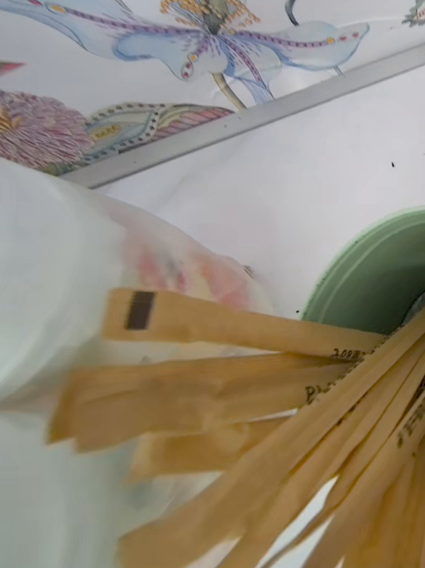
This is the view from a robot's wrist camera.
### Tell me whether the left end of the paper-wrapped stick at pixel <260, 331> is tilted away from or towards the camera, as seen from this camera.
Towards

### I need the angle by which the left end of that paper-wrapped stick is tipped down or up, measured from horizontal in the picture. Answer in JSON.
{"direction": "up", "degrees": 9}

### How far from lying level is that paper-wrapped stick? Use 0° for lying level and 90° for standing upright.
60 degrees

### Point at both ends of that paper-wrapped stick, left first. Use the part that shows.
<105, 305> and <382, 350>

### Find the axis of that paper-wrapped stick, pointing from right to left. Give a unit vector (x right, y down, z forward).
x=-0.87, y=-0.27, z=-0.40

